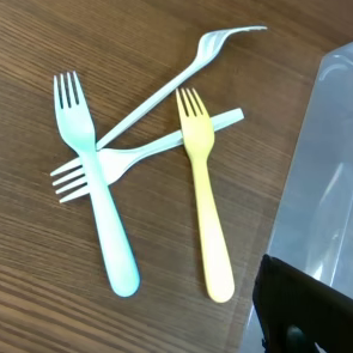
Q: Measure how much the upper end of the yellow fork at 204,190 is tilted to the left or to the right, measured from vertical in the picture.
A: left by 8 deg
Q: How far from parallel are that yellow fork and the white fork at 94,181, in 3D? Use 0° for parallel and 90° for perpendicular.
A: 12 deg
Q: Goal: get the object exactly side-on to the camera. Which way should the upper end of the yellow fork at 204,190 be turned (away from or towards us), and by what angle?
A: turn it away from us by 5 deg
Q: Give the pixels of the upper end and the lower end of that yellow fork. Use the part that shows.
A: 190,87 and 219,302
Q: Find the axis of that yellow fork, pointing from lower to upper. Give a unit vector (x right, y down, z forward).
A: [-0.11, -0.99, -0.04]
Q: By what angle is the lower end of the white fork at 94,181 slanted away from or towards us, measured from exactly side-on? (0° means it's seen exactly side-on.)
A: away by 3 deg
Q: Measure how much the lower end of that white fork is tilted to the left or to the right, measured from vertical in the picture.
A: right by 18 deg
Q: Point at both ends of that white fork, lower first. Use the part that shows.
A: 132,295 and 59,75
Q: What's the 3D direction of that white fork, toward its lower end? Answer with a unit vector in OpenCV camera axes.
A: [0.31, 0.95, 0.09]
